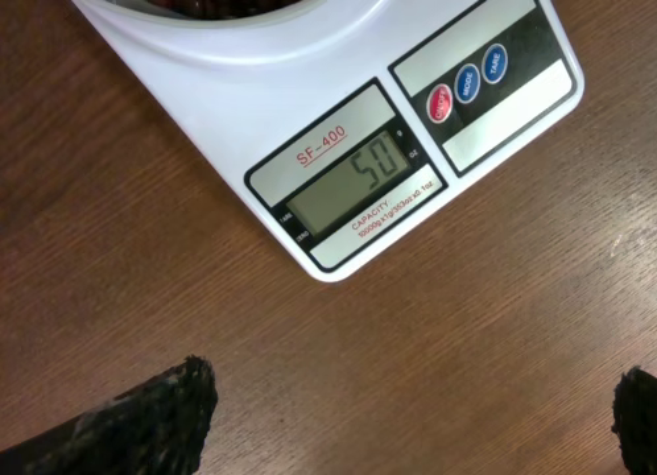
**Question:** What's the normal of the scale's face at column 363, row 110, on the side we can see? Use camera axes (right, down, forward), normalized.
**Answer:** [0.02, 0.29, -0.96]

